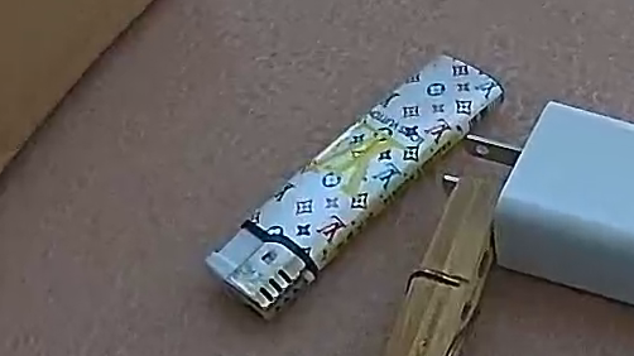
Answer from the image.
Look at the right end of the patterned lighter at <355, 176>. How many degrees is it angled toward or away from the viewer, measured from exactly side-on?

21° away.

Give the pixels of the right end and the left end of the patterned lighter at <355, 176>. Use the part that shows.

<479, 62> and <237, 296>

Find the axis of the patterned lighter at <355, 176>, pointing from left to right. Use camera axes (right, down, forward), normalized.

x=0.69, y=-0.66, z=0.31

